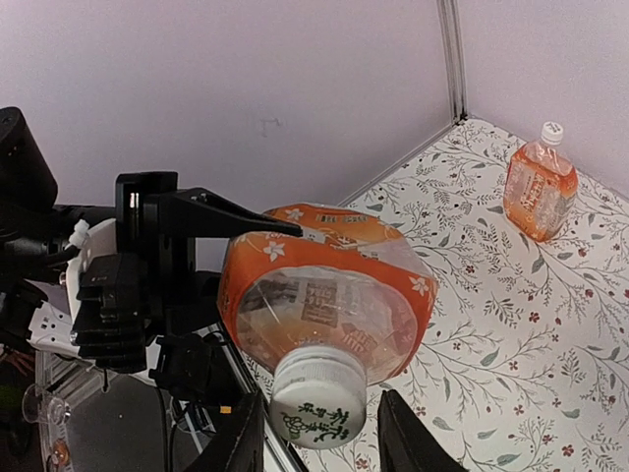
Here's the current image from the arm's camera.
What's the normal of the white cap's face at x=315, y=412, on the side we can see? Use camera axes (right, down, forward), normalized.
x=-0.08, y=0.15, z=-0.99
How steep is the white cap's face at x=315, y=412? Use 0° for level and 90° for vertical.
49°.
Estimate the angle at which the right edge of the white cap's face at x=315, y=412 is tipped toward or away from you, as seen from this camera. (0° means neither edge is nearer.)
6° toward.
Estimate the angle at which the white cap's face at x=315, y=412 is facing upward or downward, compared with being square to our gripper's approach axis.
17° up.
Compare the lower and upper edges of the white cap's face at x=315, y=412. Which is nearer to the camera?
Upper.
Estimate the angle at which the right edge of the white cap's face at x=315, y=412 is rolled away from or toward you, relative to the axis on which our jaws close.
4° toward.
